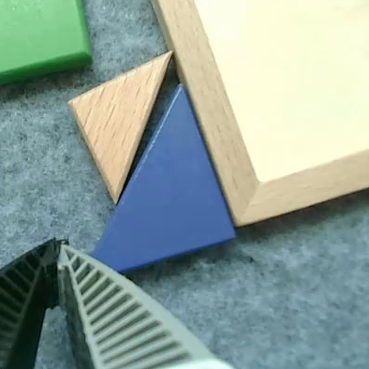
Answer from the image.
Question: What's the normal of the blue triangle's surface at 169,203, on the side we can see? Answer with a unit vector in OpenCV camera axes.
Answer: (0.15, -0.10, -0.98)

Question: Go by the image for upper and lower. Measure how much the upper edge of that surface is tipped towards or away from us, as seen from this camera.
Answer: away from us by 3 degrees

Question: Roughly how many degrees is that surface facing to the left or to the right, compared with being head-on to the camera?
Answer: to the right by 7 degrees

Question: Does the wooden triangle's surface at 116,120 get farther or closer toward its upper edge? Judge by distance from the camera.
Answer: farther

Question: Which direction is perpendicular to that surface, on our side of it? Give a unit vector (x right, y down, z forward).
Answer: (0.14, -0.11, -0.98)

